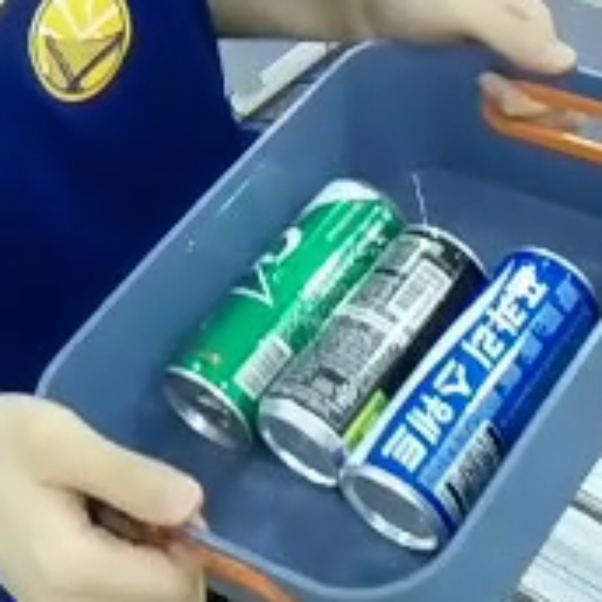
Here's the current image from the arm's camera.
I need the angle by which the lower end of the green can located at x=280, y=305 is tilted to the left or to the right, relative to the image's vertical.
40° left.

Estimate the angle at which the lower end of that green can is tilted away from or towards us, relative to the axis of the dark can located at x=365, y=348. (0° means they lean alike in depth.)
4° away.

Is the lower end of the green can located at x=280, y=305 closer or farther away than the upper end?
Closer.

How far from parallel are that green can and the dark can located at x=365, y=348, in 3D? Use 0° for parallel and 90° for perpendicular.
4°.

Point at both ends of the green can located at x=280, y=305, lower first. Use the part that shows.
x=185, y=422 and x=378, y=190

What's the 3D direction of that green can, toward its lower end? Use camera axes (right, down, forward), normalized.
(-0.59, 0.72, -0.36)

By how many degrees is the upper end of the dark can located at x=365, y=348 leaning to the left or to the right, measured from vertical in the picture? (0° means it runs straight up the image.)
40° right.

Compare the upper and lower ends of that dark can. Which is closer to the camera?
Lower.

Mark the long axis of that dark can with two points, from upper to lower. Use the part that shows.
x=457, y=240 and x=275, y=458

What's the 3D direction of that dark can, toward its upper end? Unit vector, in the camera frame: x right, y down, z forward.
(0.60, -0.68, 0.43)

